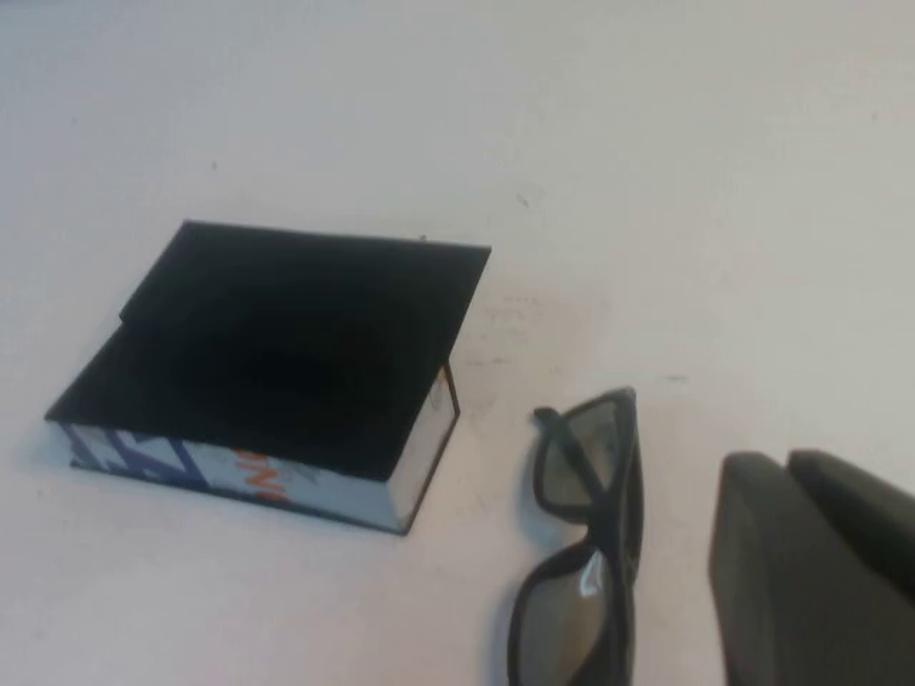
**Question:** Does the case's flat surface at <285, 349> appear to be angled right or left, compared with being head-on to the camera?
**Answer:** Left.

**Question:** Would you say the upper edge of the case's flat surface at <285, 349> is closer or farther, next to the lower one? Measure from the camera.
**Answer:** Farther.

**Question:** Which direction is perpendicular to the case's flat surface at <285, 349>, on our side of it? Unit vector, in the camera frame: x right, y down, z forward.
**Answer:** [-0.16, -0.67, -0.73]

